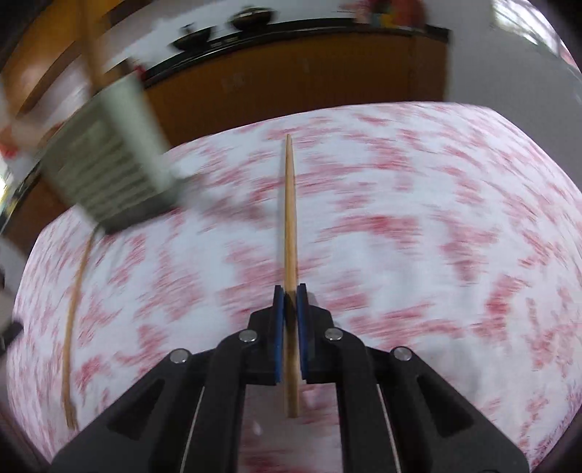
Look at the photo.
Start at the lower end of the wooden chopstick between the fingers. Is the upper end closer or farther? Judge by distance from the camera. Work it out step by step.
Ends: upper (289, 134); lower (292, 417)
Axis, lower to upper (right, down, forward): (-0.01, -0.76, 0.64)
Result: farther
